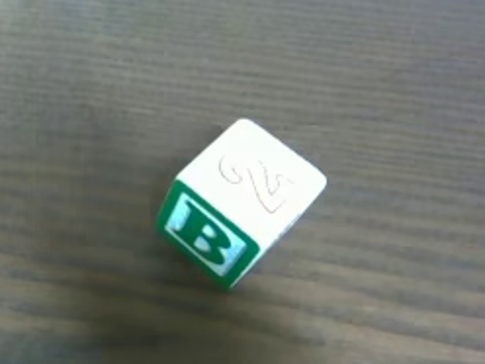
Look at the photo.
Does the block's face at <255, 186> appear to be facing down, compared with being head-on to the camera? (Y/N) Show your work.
Normal (right, down, forward): x=0.31, y=-0.47, z=-0.83
Result: N
